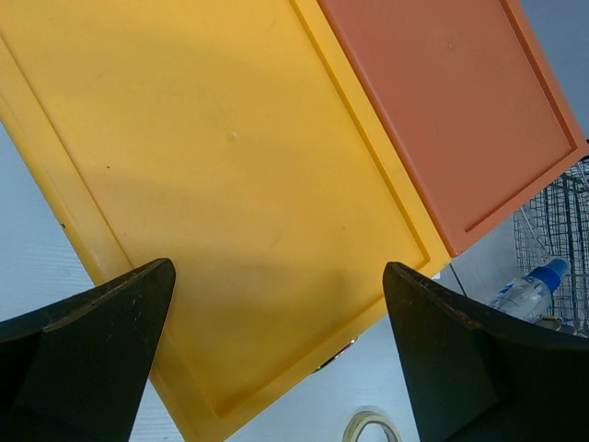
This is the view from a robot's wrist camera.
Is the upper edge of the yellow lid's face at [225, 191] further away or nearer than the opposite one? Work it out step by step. Normal (right, down, forward): [0.37, -0.16, -0.92]
Result: Further away
